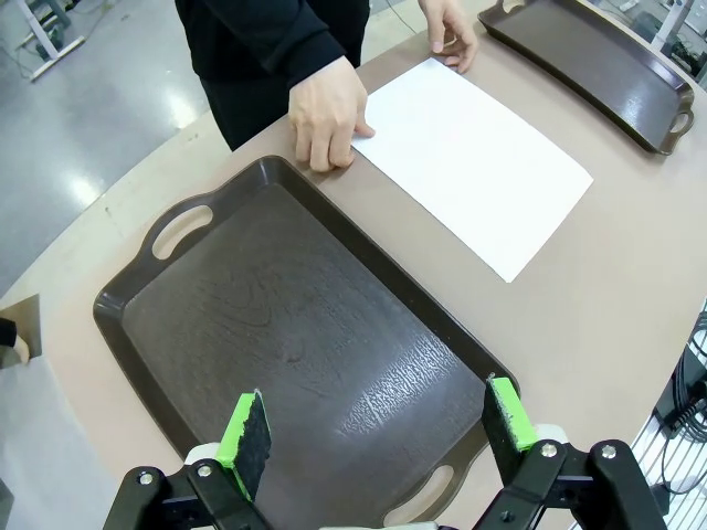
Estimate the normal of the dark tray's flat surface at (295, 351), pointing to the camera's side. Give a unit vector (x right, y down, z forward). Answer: x=-0.02, y=-0.36, z=-0.93
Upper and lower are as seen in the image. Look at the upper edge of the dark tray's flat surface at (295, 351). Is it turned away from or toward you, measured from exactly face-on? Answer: away
